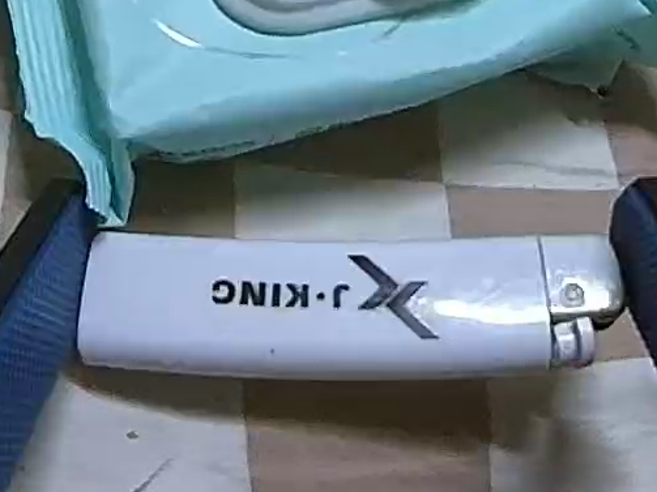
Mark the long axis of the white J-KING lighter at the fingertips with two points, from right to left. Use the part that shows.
x=622, y=304 and x=76, y=296
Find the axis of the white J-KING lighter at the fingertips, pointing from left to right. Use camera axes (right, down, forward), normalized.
(1.00, 0.02, 0.02)
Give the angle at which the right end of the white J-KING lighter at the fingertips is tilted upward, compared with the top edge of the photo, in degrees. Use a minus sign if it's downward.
-1
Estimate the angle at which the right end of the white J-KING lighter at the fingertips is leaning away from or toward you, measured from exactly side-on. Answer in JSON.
{"direction": "away", "degrees": 3}
